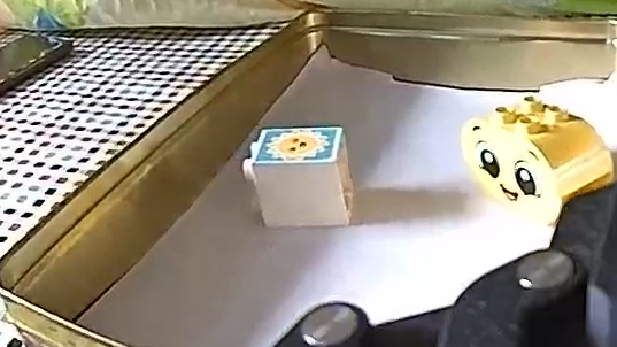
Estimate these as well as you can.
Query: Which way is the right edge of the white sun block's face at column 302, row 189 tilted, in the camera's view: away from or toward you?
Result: Toward.
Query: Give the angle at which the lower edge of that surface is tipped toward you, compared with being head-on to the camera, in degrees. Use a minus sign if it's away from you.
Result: -30
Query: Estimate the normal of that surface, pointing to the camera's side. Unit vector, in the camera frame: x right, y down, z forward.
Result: [-0.13, 0.47, -0.87]
